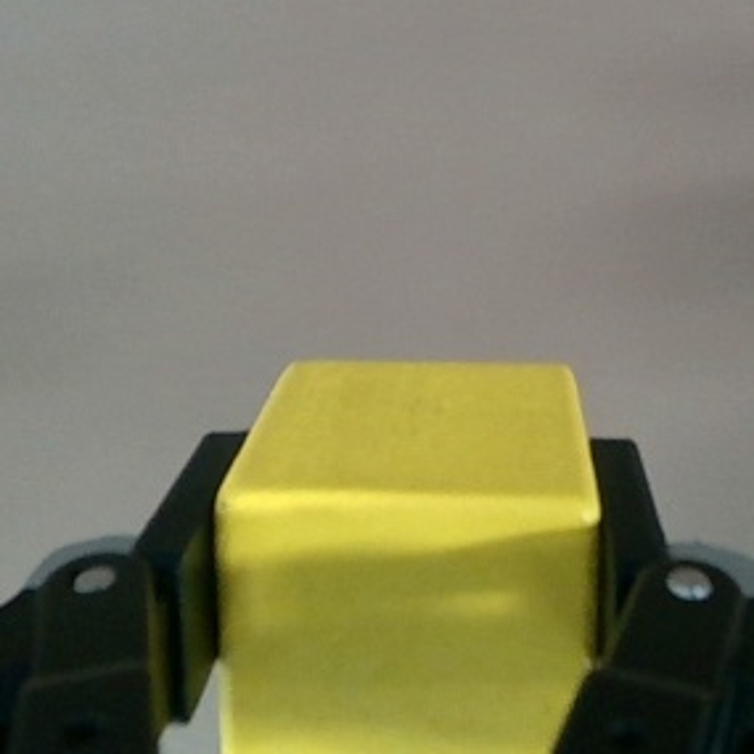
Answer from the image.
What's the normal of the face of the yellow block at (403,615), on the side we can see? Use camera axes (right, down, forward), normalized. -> [-0.10, 0.39, -0.92]
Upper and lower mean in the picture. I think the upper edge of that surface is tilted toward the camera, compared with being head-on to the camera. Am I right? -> Yep.
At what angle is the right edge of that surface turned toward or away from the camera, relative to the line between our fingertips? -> 0°.
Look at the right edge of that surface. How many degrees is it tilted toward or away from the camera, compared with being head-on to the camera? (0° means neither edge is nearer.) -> Toward the camera by 5°.
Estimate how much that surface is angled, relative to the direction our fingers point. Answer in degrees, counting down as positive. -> 2
